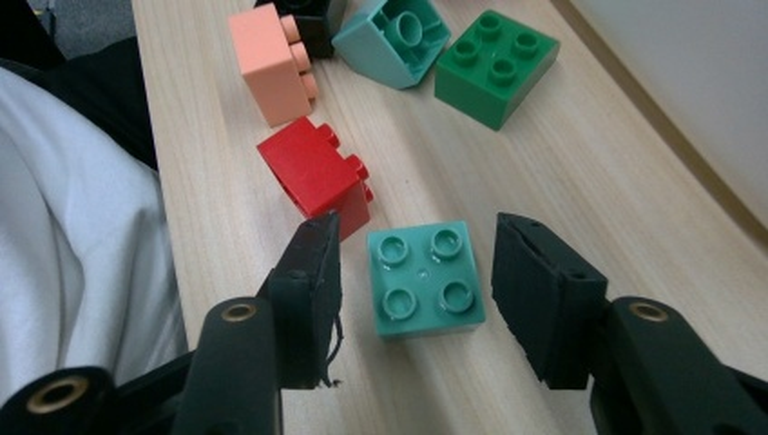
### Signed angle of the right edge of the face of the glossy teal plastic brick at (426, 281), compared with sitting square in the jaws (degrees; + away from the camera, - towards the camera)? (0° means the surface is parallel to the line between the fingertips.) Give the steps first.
Normal (right, down, forward): [-0.04, -0.39, -0.92]
Line between the fingertips: [1.00, 0.01, 0.01]
Result: -3

